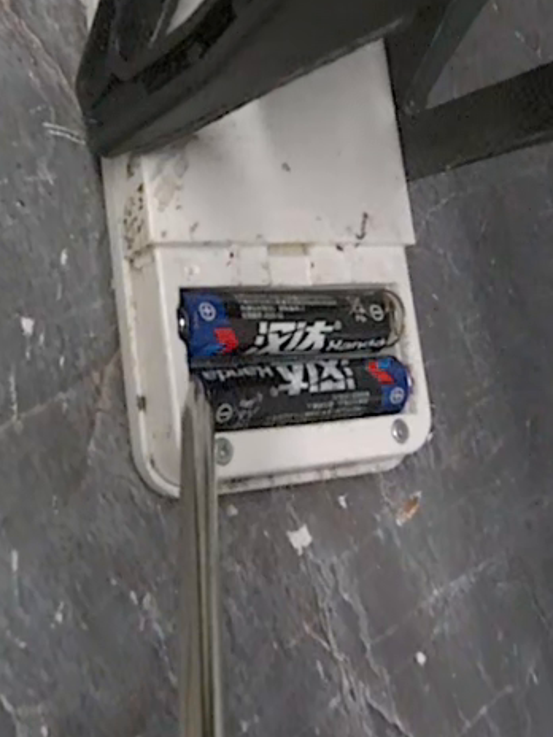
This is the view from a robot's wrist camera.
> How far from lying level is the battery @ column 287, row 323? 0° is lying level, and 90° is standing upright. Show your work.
Ends: left column 177, row 324; right column 400, row 322
Axis, right to left (right, down, forward): (-0.79, 0.03, -0.62)
Up: (0.56, -0.17, -0.81)
Result: 3°
